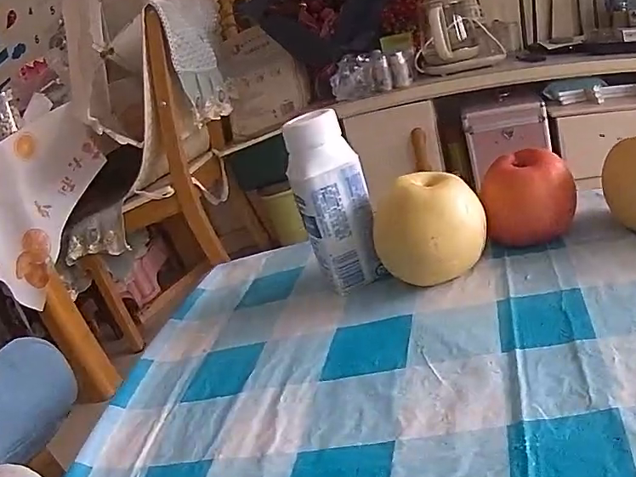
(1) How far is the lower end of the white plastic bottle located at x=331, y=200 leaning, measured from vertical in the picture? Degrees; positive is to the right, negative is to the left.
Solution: 15
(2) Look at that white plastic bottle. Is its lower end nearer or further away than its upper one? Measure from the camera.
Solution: Further away
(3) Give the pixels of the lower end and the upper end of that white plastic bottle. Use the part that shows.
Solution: x=356, y=289 and x=309, y=111
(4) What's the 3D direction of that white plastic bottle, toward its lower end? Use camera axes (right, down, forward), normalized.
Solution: x=0.29, y=0.92, z=0.28
